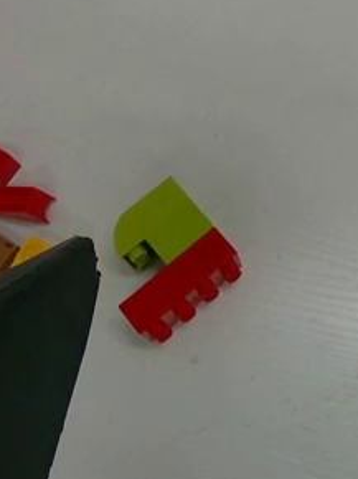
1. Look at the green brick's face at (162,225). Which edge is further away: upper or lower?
upper
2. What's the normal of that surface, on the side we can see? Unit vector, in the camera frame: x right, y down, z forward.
(-0.17, -0.27, -0.95)
